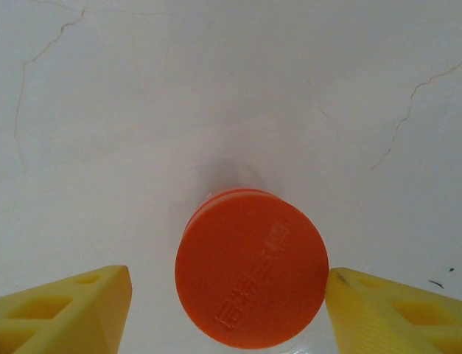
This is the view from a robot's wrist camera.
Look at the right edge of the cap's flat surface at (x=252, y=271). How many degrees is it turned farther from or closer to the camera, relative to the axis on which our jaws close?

Farther by 2 degrees

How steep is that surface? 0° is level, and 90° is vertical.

1 degree

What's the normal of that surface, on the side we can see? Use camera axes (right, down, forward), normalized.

(0.05, 0.02, -1.00)

